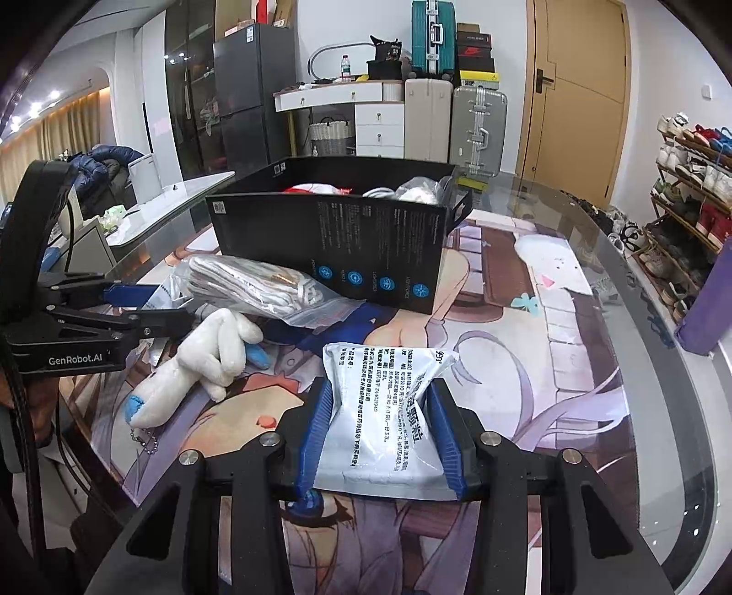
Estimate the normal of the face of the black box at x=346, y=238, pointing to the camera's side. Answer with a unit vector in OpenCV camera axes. x=-0.33, y=0.60, z=-0.73
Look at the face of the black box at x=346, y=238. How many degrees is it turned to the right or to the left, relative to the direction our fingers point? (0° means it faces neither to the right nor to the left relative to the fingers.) 20 deg left.
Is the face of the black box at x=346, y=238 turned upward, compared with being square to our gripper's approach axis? No.
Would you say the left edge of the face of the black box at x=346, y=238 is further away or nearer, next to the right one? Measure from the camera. Further away.
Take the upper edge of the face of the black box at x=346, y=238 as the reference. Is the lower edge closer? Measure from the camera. No.
